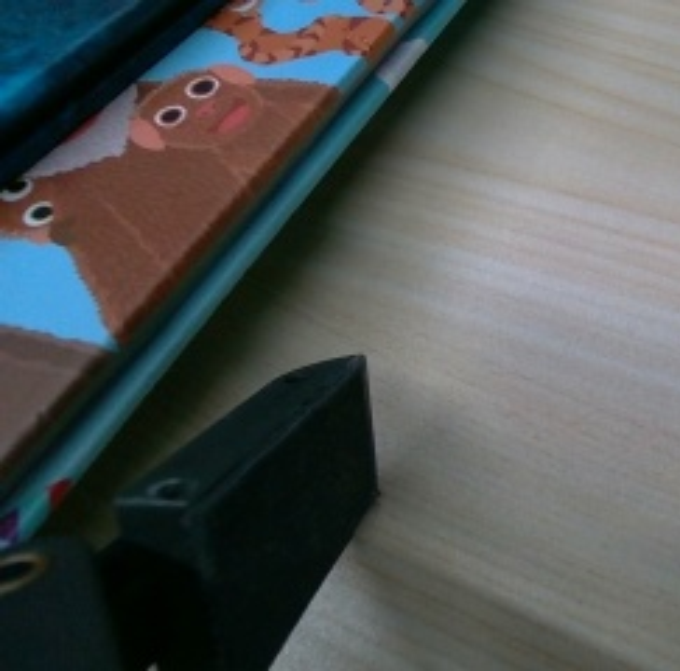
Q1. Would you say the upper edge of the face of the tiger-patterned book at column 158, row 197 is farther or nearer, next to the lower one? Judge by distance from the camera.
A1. Farther.

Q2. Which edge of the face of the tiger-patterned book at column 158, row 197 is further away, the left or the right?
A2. Left.

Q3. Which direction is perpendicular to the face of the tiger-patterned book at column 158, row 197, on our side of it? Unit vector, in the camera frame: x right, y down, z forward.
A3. (-0.31, -0.47, -0.82)

